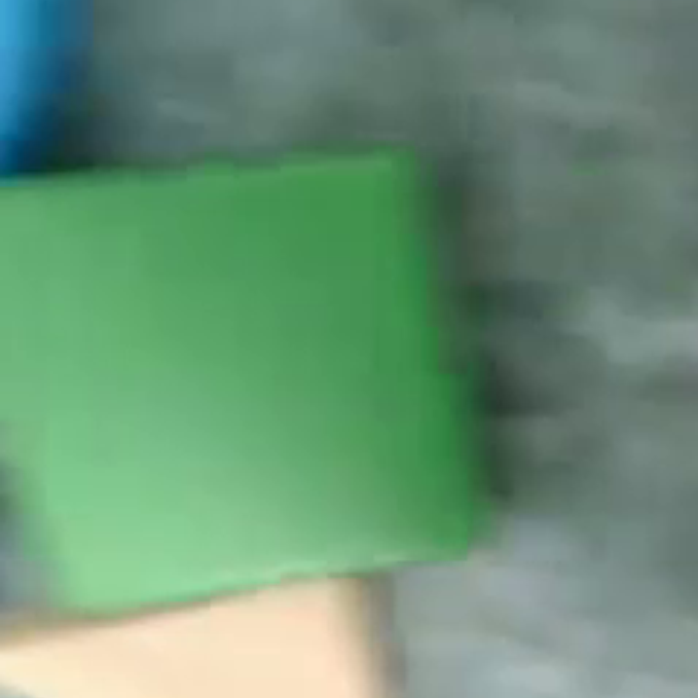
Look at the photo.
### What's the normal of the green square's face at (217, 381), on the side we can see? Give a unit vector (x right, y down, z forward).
(-0.24, 0.25, -0.94)

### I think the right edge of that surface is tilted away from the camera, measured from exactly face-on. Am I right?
No

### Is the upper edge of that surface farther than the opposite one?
No

